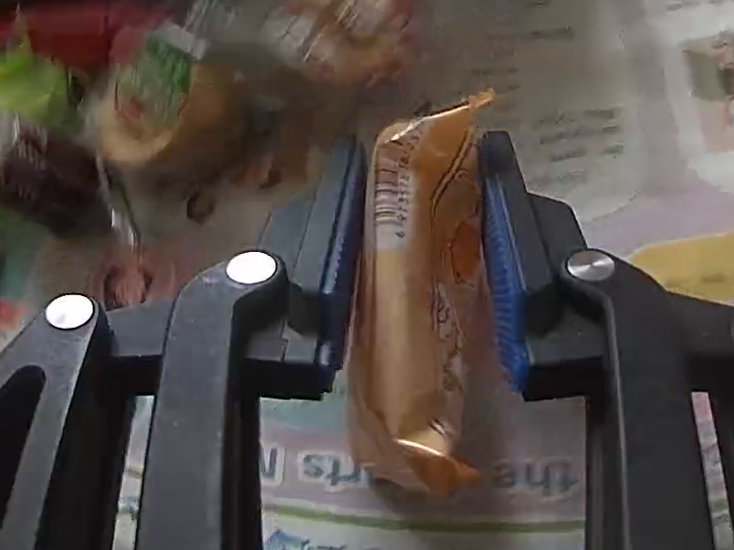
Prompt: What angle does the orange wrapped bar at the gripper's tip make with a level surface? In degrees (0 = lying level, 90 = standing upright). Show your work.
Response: Ends: lower (404, 496); upper (427, 89)
Axis, upper to lower (right, down, forward): (-0.08, 0.99, -0.11)
Up: (-0.28, -0.29, -0.92)
Result: 9 degrees.

